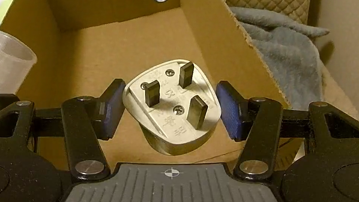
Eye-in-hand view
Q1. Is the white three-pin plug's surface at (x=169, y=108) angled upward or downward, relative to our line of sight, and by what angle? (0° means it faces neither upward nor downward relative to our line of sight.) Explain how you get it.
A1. Normal (right, down, forward): x=-0.01, y=-0.55, z=-0.83
Result: 32 degrees upward.

